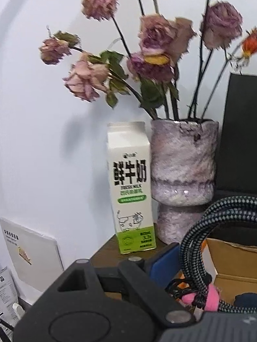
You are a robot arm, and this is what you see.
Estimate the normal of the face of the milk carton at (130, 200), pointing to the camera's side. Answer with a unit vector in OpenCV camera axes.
x=0.13, y=0.22, z=-0.97

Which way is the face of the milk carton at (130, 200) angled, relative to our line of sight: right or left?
Right.

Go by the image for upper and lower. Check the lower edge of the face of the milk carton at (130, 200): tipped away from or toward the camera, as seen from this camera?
Away from the camera.

